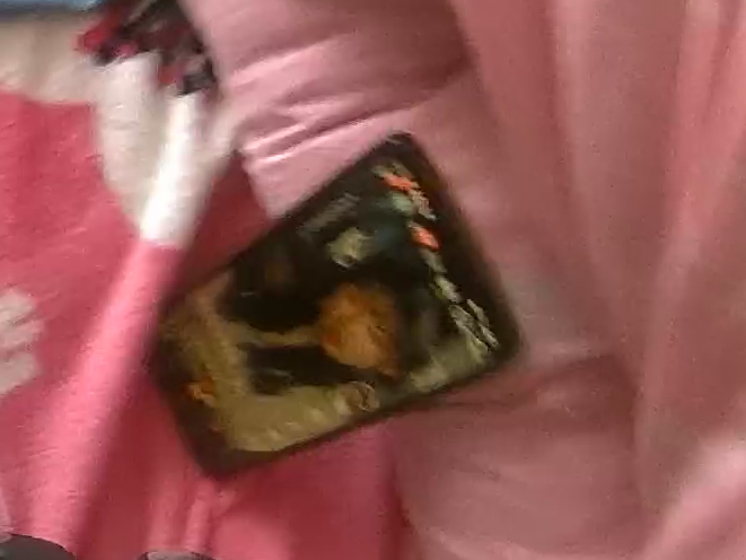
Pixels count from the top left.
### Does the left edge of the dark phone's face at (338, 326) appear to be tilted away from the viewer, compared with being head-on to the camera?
Yes.

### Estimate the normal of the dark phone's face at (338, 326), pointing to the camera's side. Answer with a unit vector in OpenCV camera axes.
x=-0.55, y=0.22, z=-0.80

